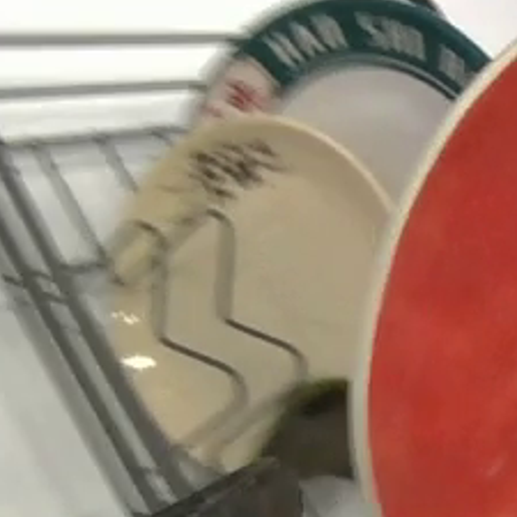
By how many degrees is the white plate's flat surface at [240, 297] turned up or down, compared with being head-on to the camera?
Up by 7 degrees.
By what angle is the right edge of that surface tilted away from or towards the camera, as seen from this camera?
Towards by 28 degrees.
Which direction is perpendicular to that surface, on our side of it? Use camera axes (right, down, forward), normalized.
x=-0.45, y=-0.15, z=-0.88
